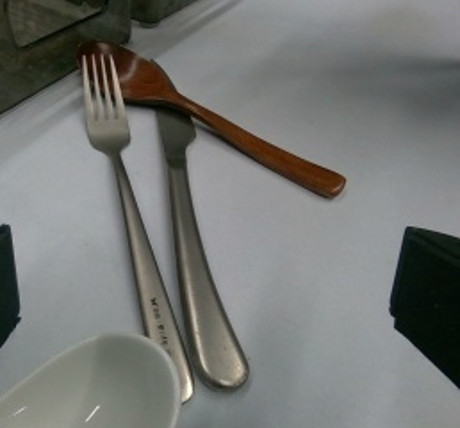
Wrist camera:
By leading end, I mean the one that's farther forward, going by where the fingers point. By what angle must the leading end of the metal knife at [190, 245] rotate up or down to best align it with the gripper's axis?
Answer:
Turn it down by 31 degrees
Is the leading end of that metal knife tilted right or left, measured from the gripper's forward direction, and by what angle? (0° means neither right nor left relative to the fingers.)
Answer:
Left by 7 degrees
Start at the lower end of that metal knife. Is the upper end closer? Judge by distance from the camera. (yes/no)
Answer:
No
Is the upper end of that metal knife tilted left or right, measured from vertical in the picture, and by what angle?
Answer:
Left by 10 degrees
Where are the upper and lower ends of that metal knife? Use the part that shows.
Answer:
[166, 107] and [216, 391]
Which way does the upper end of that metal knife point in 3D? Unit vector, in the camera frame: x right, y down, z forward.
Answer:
[-0.21, -0.74, 0.64]
